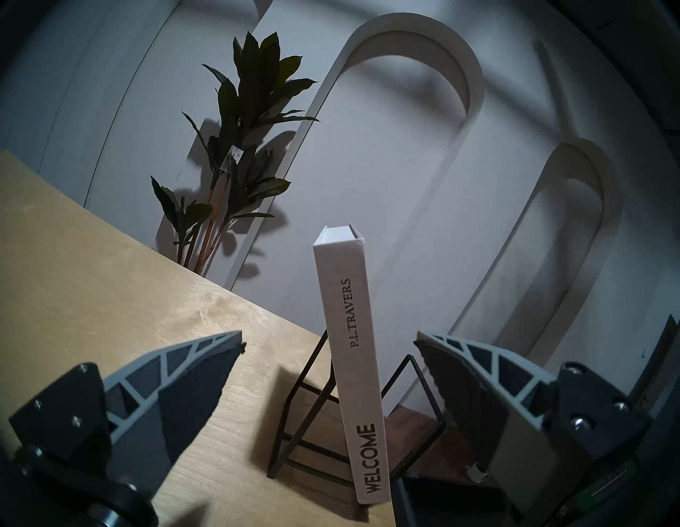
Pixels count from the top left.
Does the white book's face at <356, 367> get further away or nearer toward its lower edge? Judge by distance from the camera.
Further away
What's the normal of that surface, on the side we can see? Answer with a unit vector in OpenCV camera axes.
(-0.01, 0.21, -0.98)
